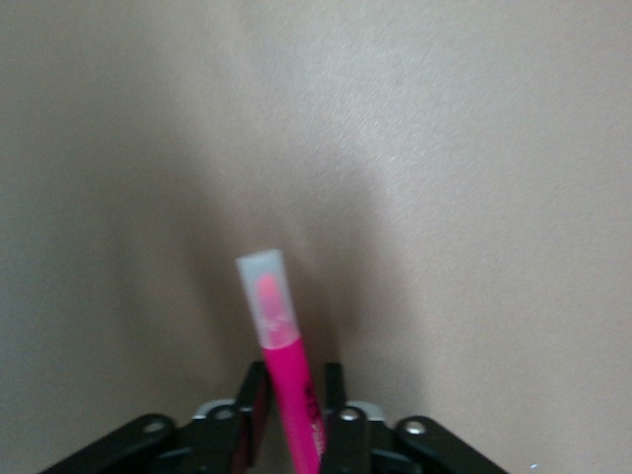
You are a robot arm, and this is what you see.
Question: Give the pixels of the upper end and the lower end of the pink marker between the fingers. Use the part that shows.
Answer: [258, 253] and [315, 473]

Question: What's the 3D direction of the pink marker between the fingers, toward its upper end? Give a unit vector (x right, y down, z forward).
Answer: [-0.24, -0.97, -0.05]

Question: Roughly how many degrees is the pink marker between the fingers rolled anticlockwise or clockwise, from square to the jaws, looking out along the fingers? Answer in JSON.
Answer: {"direction": "anticlockwise", "degrees": 13}

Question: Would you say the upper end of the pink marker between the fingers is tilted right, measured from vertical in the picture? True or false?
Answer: false

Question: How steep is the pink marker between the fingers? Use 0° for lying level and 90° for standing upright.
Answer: 3 deg

